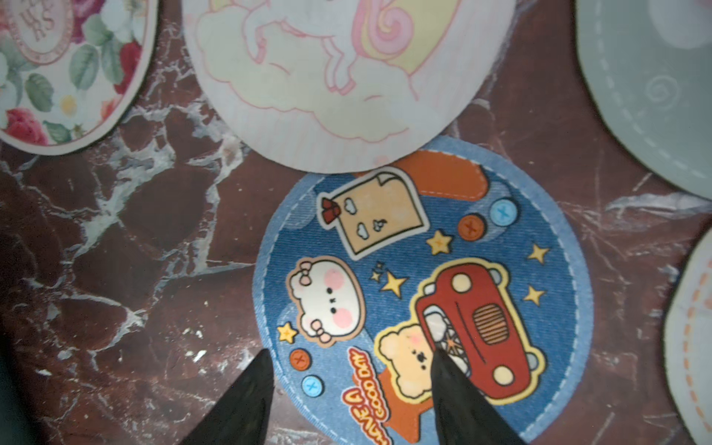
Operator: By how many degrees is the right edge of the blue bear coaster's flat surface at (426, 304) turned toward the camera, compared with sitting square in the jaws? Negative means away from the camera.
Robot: 9
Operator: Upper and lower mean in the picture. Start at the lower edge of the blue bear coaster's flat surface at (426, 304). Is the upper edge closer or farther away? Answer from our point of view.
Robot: closer
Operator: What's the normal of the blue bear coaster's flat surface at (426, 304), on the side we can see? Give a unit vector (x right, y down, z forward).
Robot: (-0.14, 0.11, -0.98)
